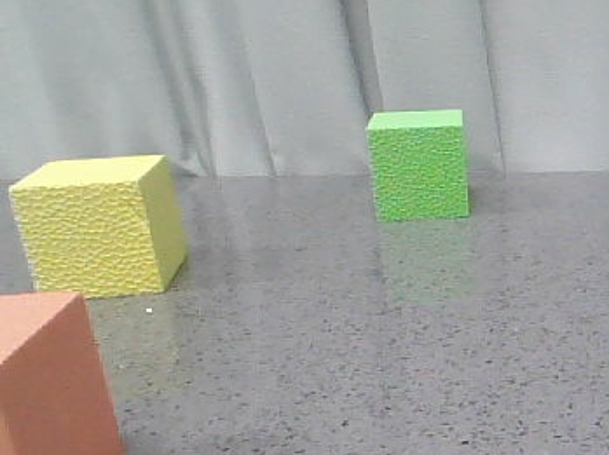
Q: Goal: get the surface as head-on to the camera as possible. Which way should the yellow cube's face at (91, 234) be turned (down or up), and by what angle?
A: turn it up by 18 degrees
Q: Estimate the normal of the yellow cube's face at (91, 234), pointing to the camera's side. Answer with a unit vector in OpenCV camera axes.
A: x=-0.07, y=0.29, z=-0.96
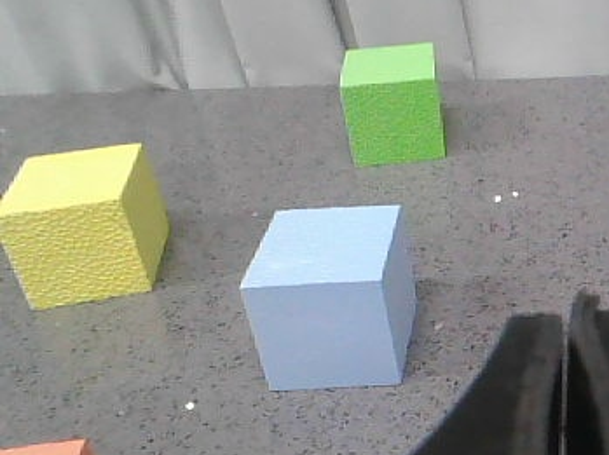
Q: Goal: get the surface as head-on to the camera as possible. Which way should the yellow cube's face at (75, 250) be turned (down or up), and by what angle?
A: turn it up by 35 degrees
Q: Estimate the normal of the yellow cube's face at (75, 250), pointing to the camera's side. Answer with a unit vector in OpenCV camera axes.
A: x=0.00, y=0.54, z=-0.84
